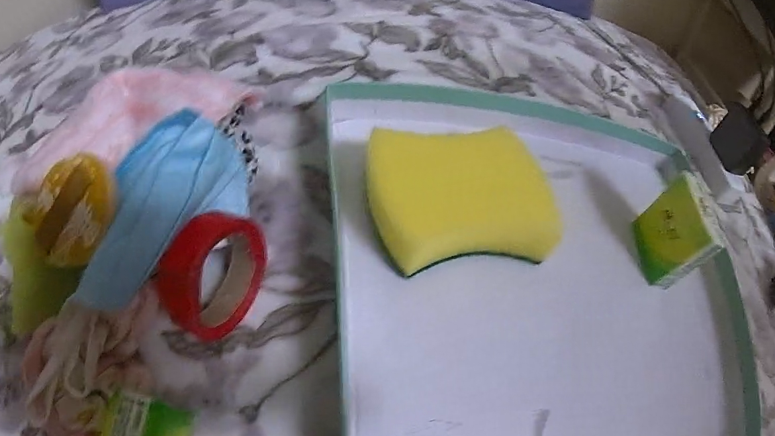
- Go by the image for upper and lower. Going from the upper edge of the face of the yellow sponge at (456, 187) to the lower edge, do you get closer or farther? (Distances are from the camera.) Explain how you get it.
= Normal (right, down, forward): [0.14, -0.52, -0.84]
Result: Closer
